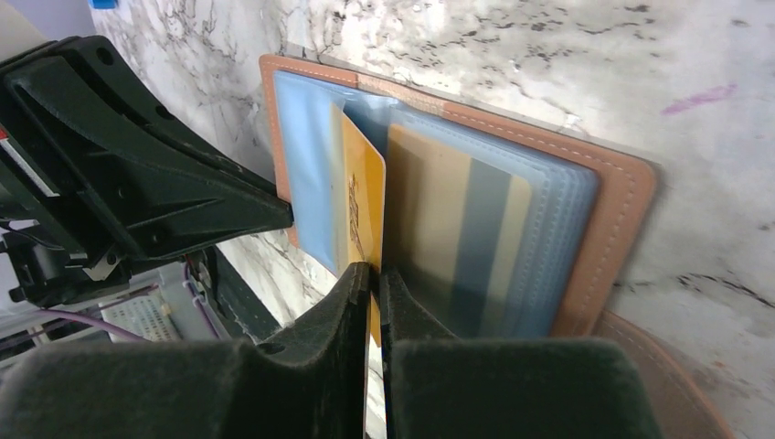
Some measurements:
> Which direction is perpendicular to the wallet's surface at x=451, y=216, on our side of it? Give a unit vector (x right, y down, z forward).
(-0.74, 0.28, -0.61)
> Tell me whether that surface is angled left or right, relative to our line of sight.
left
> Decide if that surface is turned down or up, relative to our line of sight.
down
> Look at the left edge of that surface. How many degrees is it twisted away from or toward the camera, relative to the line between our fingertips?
away by 47 deg
